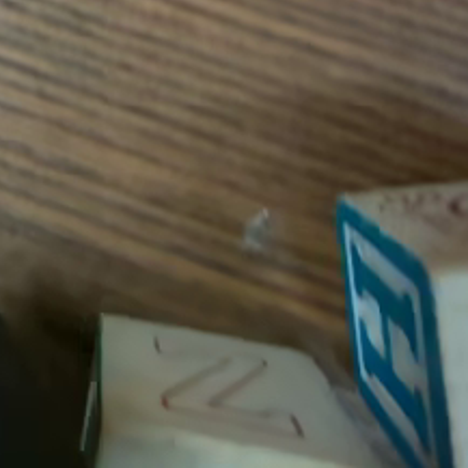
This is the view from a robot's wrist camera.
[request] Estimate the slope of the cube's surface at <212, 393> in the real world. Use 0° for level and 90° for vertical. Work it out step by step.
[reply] Normal (right, down, forward): x=0.13, y=-0.96, z=-0.23
Up: x=0.16, y=0.28, z=-0.94
Result: 88°
